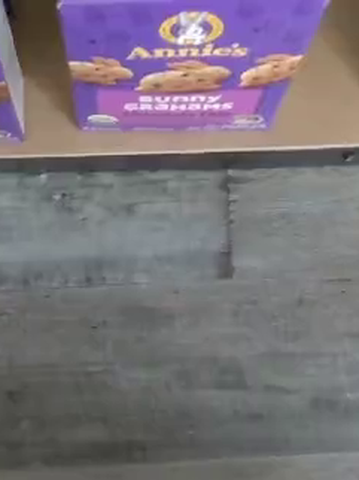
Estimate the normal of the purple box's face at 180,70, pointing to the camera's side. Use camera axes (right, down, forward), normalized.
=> x=0.02, y=0.98, z=-0.21
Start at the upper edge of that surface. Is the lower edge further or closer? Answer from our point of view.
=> Further
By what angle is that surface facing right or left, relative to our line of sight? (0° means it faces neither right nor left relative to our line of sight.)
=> 4 degrees right
